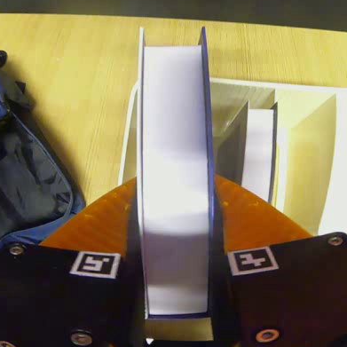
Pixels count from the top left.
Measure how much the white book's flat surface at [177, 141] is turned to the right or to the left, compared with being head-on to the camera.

0 degrees

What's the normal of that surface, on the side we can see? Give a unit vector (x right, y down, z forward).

x=-0.01, y=-0.01, z=-1.00

